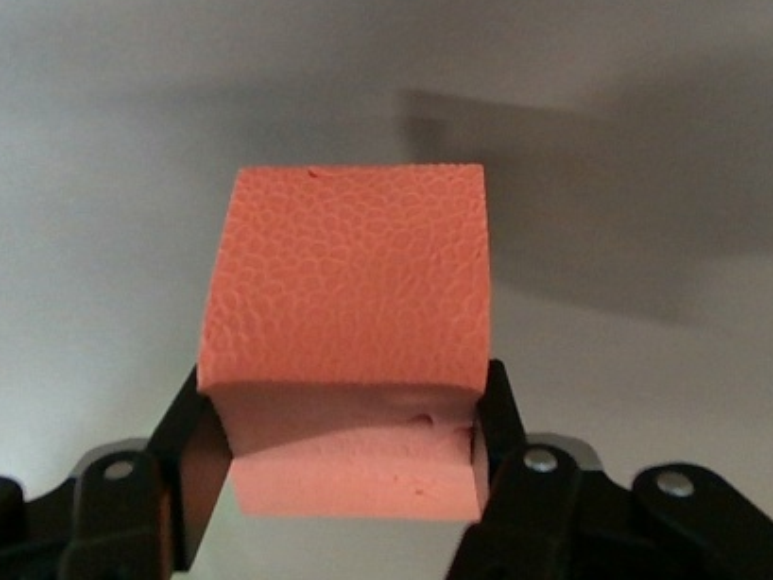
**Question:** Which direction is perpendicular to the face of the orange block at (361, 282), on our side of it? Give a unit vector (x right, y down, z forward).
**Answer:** (-0.07, -0.51, -0.85)

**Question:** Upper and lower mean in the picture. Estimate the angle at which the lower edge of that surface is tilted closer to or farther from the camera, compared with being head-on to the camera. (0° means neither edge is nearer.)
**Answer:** 32° closer

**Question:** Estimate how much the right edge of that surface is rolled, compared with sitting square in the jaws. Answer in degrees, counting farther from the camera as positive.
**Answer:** -3

